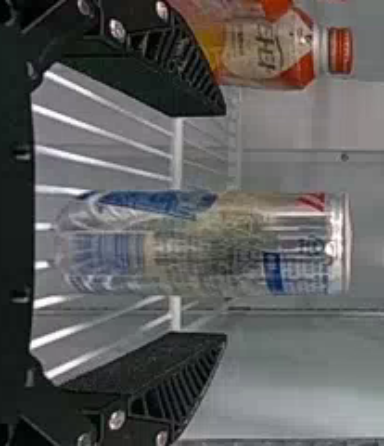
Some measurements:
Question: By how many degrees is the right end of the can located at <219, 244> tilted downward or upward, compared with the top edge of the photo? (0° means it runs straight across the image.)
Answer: up by 1°

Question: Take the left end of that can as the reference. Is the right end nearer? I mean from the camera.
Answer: yes

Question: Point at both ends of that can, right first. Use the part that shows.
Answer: <350, 243> and <56, 247>

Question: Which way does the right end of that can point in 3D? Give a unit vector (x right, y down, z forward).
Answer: x=0.93, y=-0.01, z=-0.37

